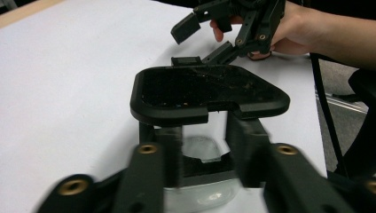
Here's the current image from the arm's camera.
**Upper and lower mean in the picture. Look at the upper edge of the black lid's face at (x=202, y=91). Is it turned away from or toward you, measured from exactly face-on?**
Away

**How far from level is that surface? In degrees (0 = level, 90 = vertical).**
16°

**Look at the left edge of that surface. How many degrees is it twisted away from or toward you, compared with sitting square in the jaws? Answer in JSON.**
{"direction": "toward", "degrees": 1}

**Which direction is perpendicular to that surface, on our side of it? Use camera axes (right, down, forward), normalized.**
x=0.01, y=-0.83, z=-0.56

